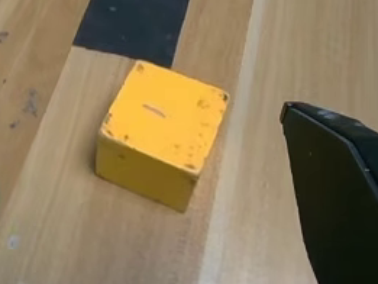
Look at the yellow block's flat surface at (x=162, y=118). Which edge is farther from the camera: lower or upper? the upper edge
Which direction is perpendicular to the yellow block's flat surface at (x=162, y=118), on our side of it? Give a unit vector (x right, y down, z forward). (0.14, -0.48, -0.87)
